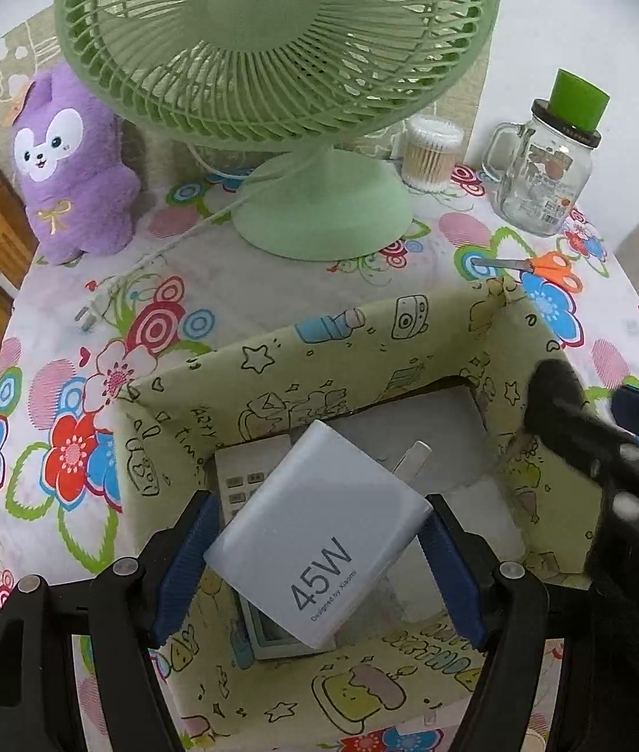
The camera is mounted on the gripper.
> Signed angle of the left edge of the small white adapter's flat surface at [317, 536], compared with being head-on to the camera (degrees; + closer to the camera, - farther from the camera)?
-2
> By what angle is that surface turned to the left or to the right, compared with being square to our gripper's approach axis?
left by 4 degrees
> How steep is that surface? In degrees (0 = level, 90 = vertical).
1 degree
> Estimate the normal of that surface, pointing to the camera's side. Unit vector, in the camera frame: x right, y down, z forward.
[-0.03, -0.42, -0.91]
